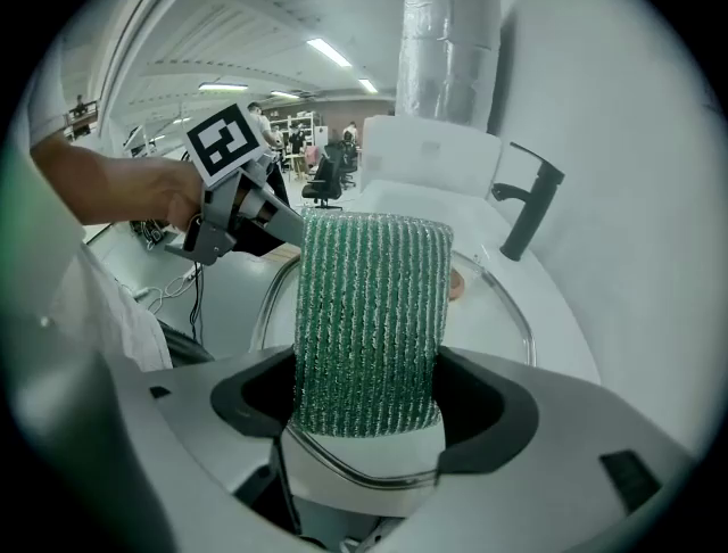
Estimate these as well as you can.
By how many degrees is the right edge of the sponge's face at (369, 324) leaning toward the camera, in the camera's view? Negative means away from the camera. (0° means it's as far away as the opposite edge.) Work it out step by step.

Normal (right, down, forward): (0.05, -0.04, -1.00)
Result: -5

